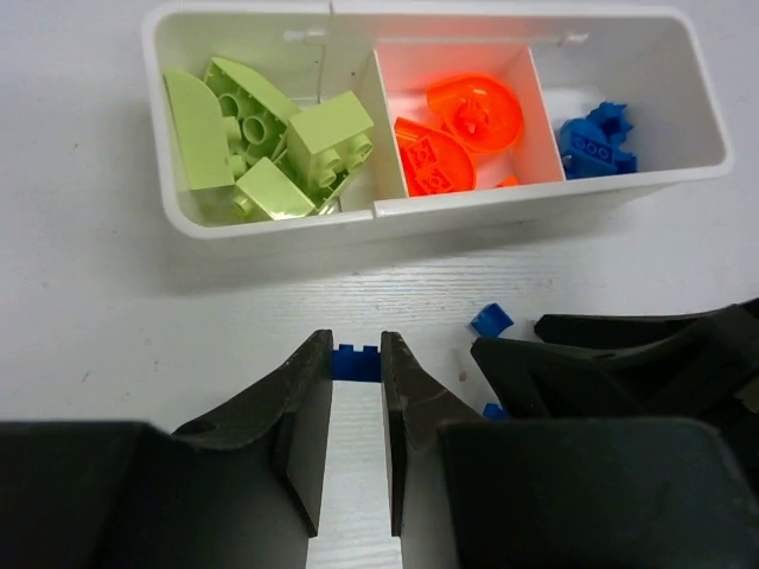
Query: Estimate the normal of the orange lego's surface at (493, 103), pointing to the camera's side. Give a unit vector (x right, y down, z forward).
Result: x=0.19, y=-0.10, z=-0.98
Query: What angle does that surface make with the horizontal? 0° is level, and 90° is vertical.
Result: 6°
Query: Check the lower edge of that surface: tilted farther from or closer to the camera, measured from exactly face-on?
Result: closer to the camera
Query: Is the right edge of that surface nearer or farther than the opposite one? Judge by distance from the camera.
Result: farther
